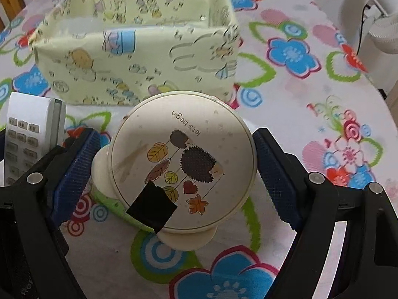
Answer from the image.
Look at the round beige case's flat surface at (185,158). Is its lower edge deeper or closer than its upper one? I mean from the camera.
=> closer
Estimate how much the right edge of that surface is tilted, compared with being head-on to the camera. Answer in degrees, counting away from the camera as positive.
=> 4
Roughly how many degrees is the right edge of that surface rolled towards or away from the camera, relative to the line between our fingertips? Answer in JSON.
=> {"direction": "away", "degrees": 1}
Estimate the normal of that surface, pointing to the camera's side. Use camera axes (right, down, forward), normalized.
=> [0.12, -0.23, -0.96]
